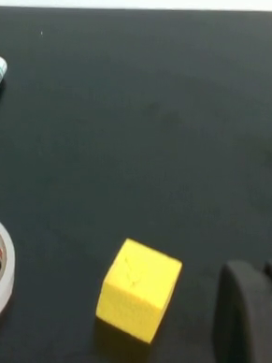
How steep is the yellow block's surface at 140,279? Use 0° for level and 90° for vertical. 0°
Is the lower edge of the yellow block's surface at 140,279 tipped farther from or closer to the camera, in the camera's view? closer
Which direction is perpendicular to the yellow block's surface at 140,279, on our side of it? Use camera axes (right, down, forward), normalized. x=0.17, y=-0.71, z=-0.69
